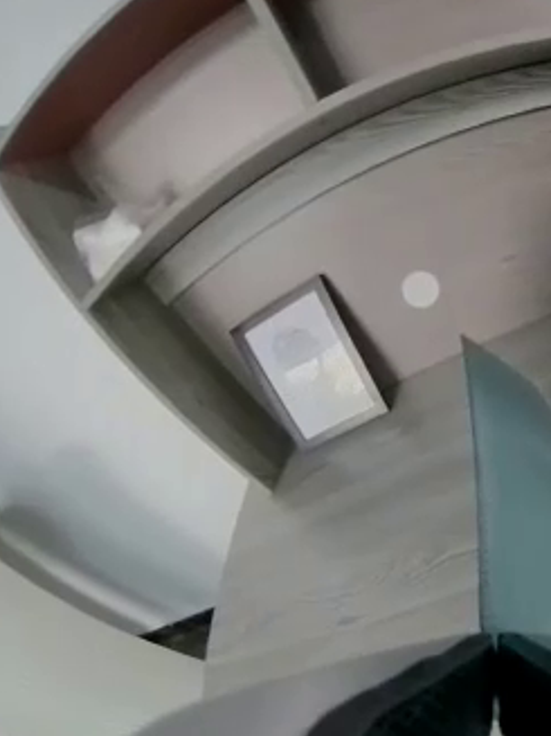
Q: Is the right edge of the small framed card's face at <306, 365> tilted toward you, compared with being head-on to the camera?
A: yes
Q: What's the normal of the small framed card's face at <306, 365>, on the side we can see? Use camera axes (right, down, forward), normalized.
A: (-0.44, 0.20, -0.87)
